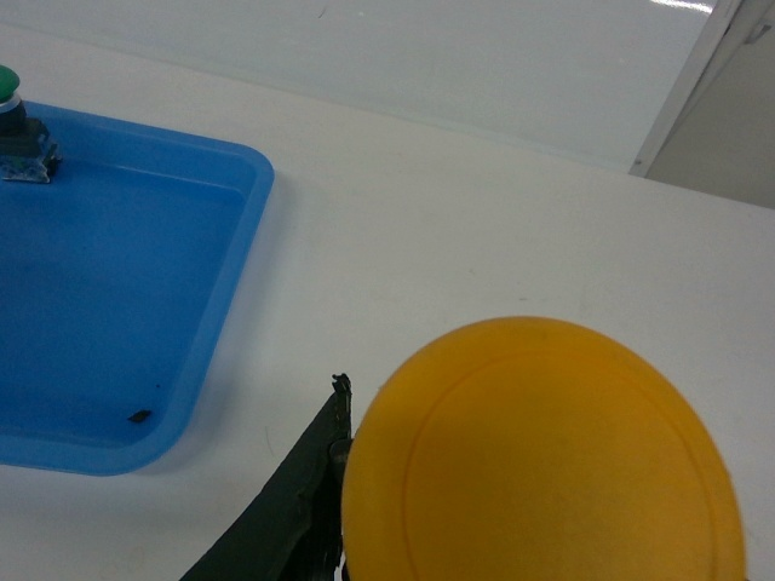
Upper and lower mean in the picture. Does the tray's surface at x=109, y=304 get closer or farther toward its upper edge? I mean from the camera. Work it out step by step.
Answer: Normal (right, down, forward): [0.16, -0.59, -0.79]
Result: Farther
